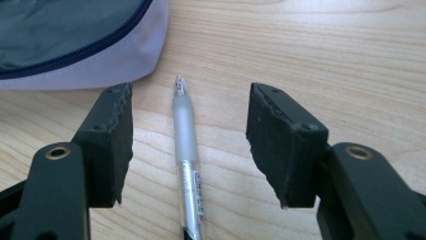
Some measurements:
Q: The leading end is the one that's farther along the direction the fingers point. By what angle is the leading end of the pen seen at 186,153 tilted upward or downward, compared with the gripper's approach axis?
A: 38° up.
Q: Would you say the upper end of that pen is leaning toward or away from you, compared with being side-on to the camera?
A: Away.
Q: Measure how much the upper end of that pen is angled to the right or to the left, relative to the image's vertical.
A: 6° left.
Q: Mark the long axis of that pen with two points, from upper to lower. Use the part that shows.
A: 177,76 and 195,239
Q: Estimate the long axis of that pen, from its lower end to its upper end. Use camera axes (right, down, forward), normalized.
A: (-0.15, -0.89, 0.44)
